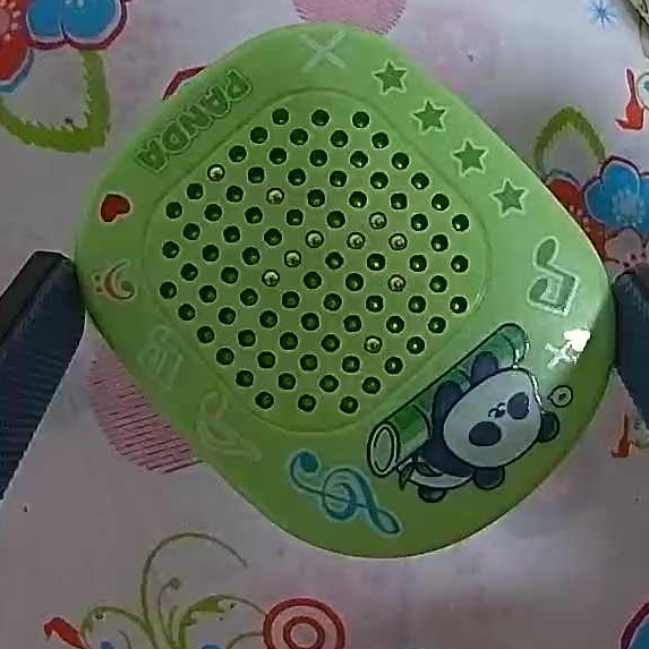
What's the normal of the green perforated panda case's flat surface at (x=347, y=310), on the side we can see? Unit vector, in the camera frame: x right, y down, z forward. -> x=-0.04, y=0.05, z=-1.00
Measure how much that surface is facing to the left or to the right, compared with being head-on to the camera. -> 0 deg
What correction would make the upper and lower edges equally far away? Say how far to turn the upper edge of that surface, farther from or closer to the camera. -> turn it farther from the camera by 2 deg
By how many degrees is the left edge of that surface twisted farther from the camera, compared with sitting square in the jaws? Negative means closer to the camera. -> 1
